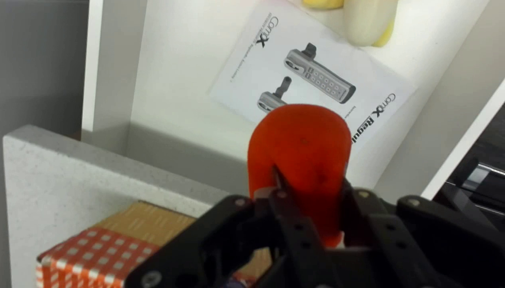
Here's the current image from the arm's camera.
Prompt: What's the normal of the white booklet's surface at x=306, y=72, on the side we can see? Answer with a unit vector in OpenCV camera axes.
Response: [-0.13, 0.43, -0.90]

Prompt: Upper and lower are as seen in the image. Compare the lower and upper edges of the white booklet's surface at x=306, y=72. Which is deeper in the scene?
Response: The lower edge

